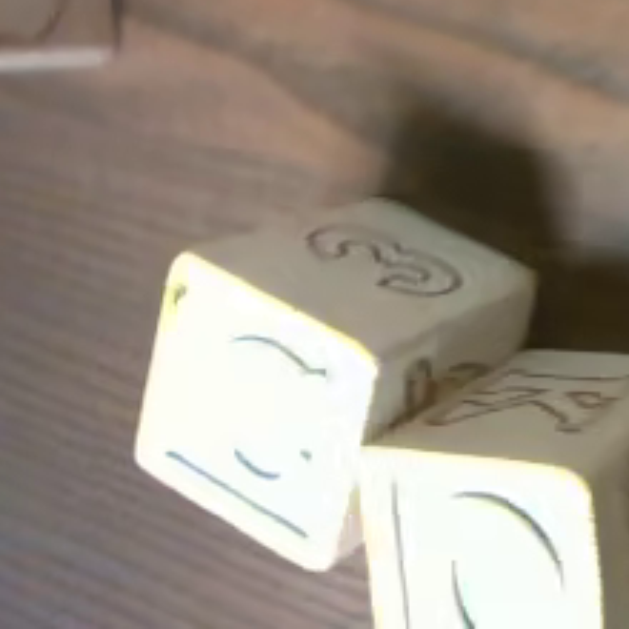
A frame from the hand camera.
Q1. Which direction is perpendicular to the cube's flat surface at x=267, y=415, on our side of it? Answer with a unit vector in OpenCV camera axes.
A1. x=-0.72, y=0.24, z=-0.65

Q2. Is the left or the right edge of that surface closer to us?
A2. right

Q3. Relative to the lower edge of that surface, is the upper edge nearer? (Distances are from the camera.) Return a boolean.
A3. true

